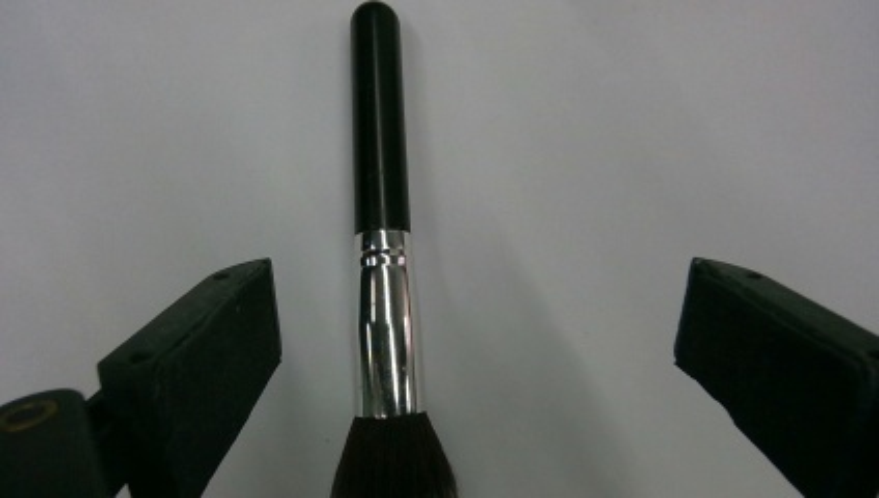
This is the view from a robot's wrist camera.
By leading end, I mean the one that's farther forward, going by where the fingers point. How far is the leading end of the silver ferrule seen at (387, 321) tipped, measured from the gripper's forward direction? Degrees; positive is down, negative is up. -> -59
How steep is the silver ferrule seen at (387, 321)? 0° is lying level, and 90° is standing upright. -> 3 degrees
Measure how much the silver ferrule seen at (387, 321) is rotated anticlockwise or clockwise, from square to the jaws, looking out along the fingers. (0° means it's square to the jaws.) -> Anticlockwise by 5 degrees
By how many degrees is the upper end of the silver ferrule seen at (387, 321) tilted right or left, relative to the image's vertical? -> Left by 2 degrees
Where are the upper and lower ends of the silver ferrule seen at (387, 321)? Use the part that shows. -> (383, 230) and (391, 417)
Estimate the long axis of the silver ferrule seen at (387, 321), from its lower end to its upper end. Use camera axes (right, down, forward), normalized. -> [-0.07, -0.97, 0.23]
